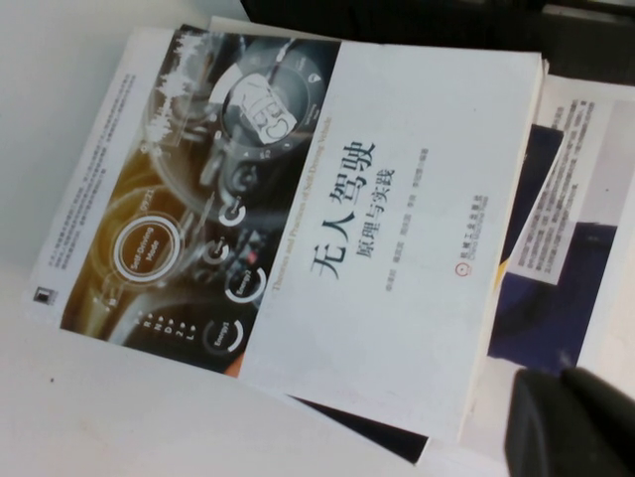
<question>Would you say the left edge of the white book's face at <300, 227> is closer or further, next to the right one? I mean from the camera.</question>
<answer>Further.</answer>
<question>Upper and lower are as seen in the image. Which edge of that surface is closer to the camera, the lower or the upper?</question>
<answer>Lower.</answer>
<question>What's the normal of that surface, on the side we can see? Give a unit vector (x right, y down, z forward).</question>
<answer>[-0.28, -0.35, -0.90]</answer>
